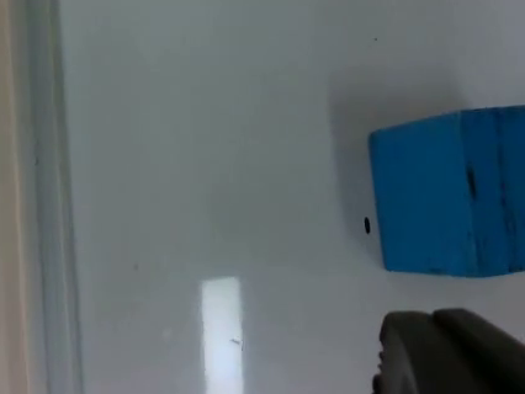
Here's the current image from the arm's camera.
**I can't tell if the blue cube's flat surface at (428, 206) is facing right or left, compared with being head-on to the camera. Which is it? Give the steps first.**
Normal (right, down, forward): x=-0.94, y=0.10, z=-0.34
Result: left

